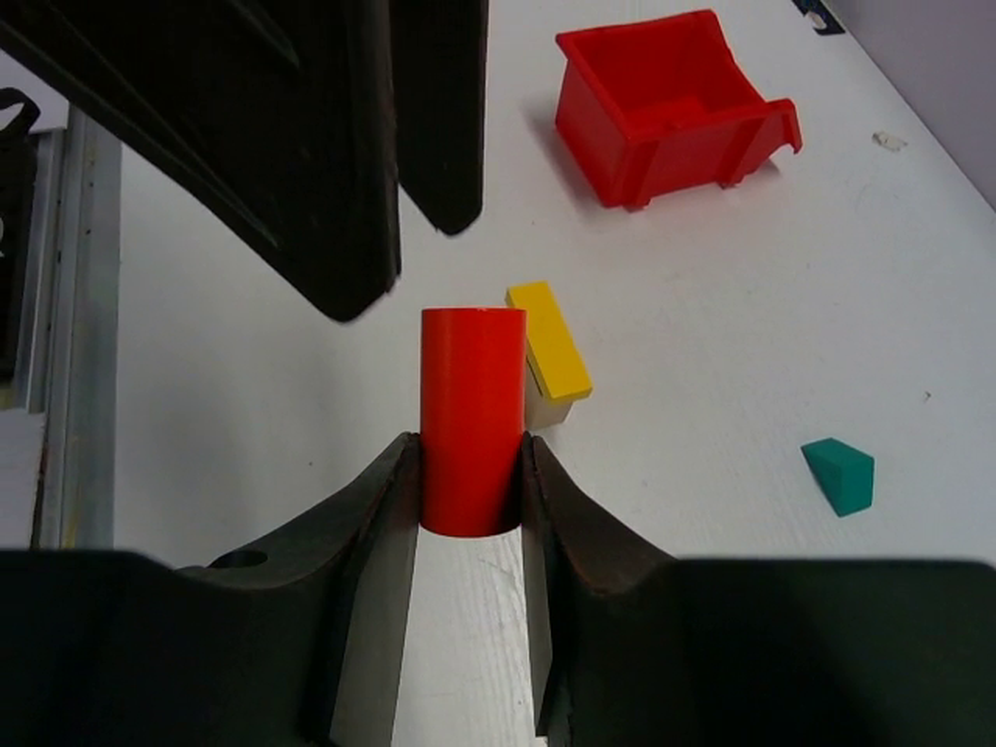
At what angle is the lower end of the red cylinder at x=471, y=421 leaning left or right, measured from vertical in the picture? 3° left.
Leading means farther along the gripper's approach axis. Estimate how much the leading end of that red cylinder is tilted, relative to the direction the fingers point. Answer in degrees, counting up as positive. 42
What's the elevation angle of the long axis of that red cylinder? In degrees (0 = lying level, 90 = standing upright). 31°.
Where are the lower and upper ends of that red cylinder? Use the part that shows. x=465, y=536 and x=477, y=308
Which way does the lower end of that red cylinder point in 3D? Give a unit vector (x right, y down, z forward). [-0.05, 1.00, 0.04]
